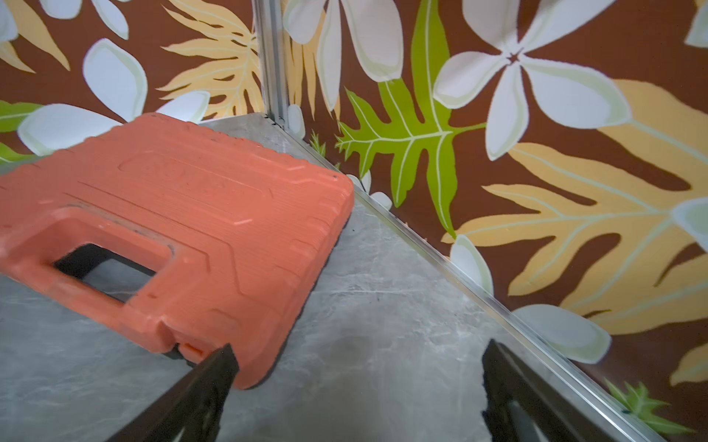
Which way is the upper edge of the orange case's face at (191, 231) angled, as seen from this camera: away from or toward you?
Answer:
Away
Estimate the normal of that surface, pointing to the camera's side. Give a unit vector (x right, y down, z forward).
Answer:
x=0.13, y=-0.71, z=-0.69
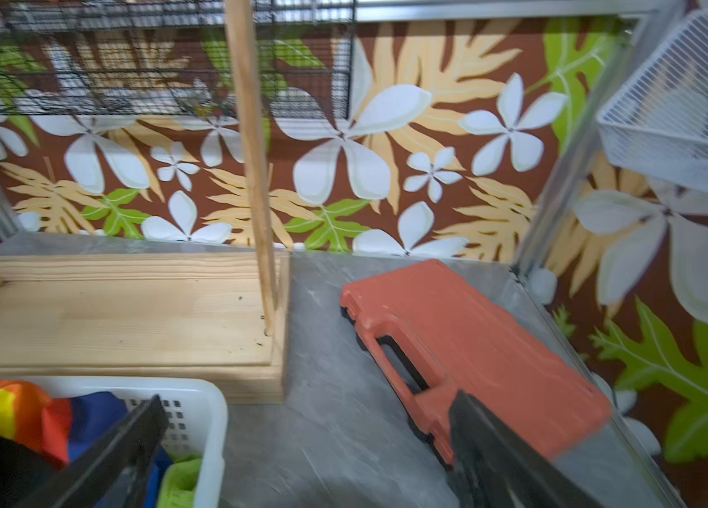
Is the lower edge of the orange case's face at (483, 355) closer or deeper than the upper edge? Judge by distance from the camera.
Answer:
Closer
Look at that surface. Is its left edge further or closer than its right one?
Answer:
Closer
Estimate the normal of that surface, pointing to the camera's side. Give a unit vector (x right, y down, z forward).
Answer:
x=0.08, y=-0.82, z=-0.57
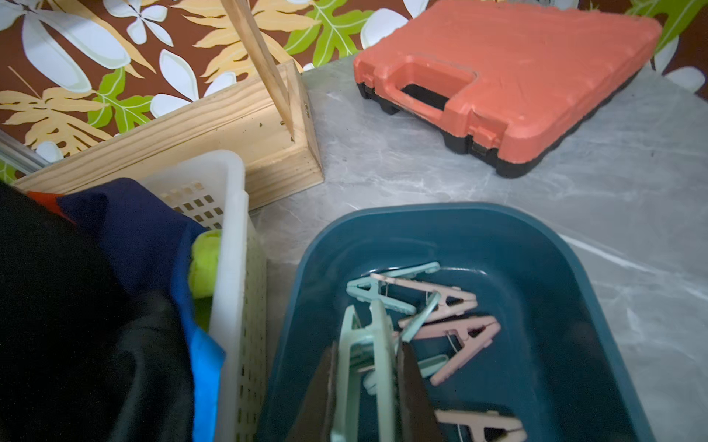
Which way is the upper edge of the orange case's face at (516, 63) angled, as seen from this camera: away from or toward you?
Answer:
Away
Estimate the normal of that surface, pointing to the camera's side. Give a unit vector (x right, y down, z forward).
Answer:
x=-0.26, y=-0.56, z=-0.79
